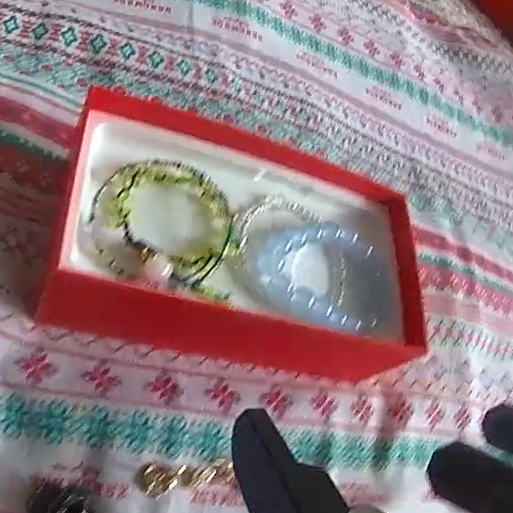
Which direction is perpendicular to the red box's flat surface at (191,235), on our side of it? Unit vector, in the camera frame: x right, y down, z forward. x=0.48, y=-0.37, z=-0.80
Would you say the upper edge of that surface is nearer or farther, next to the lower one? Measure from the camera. Farther
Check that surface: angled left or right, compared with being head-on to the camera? Right
